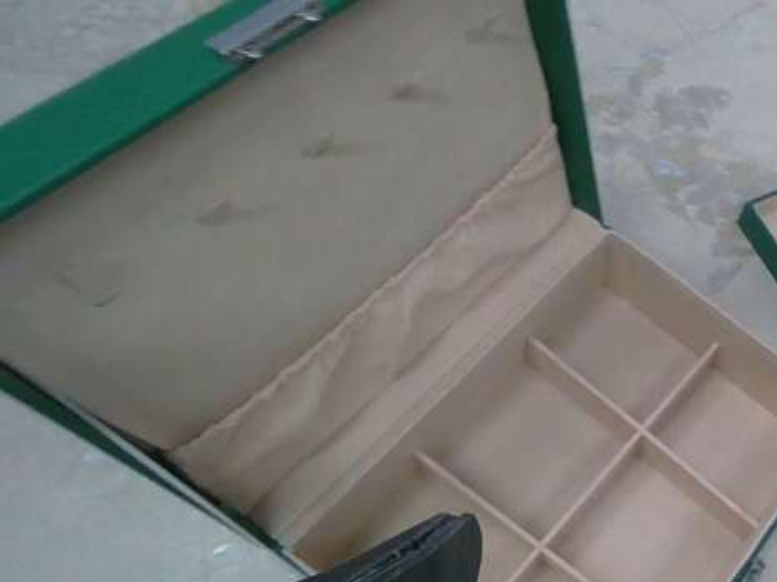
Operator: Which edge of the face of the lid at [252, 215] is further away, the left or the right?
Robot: right
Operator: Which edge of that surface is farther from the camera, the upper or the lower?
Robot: lower
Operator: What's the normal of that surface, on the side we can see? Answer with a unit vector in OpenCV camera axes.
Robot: (0.68, 0.39, -0.62)
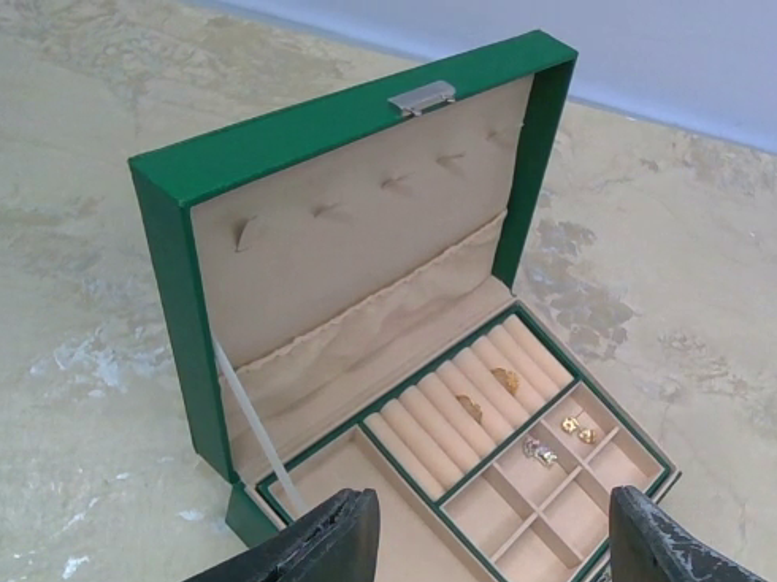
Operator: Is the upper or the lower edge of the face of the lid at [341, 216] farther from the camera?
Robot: lower
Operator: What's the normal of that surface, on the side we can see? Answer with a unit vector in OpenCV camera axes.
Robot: (0.70, 0.53, -0.48)
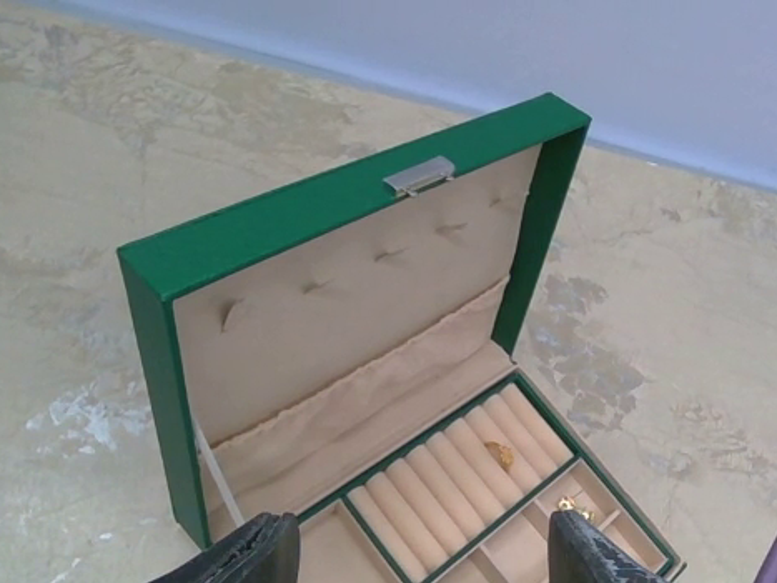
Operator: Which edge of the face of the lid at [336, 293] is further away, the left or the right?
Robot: right
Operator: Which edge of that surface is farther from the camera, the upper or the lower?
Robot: lower
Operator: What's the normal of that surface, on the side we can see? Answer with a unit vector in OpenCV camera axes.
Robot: (0.67, 0.55, -0.50)
